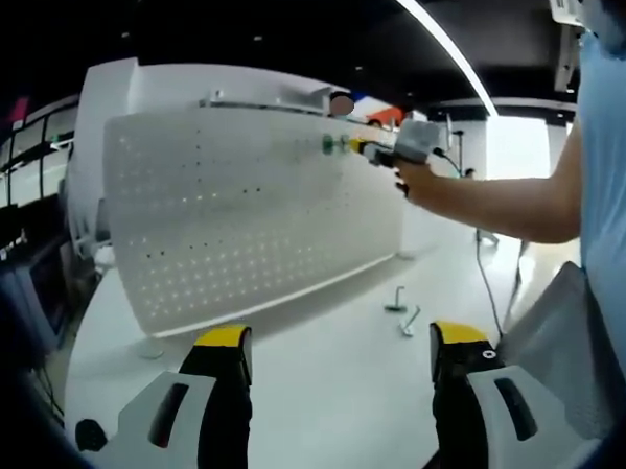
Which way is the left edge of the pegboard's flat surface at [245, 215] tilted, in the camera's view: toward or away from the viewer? Toward
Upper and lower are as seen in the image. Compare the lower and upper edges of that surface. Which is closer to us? Upper
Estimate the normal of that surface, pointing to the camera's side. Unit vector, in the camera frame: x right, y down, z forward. (0.57, 0.21, -0.79)
